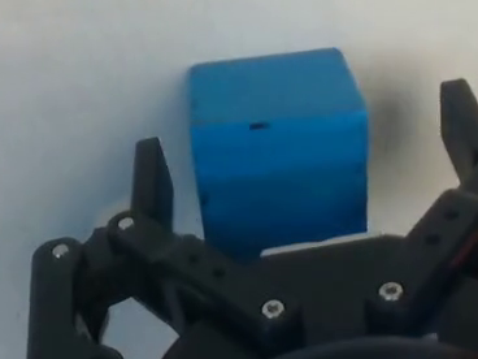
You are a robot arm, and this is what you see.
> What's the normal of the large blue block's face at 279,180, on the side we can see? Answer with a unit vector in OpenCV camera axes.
(0.03, 0.51, -0.86)
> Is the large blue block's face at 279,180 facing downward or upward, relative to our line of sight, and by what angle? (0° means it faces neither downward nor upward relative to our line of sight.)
31° down
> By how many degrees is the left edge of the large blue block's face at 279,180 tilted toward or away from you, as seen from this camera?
5° toward
